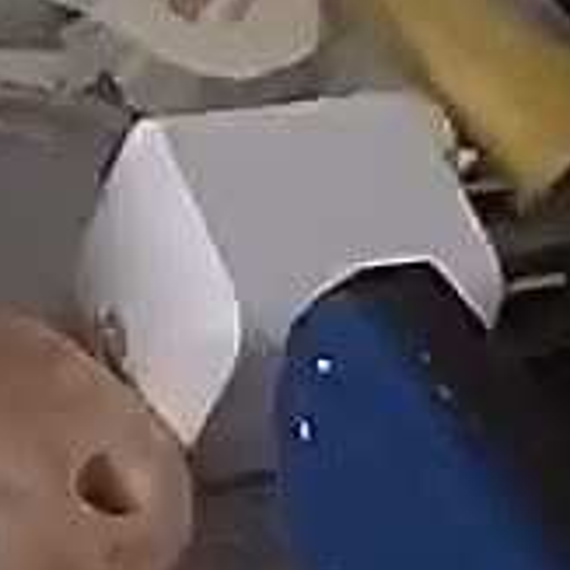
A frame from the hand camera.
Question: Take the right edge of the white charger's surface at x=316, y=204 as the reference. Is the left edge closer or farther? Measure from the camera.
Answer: Closer.

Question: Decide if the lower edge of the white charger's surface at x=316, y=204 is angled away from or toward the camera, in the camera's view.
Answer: Toward.

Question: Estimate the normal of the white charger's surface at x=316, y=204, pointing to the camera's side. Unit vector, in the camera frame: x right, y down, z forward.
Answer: [0.32, -0.62, -0.72]

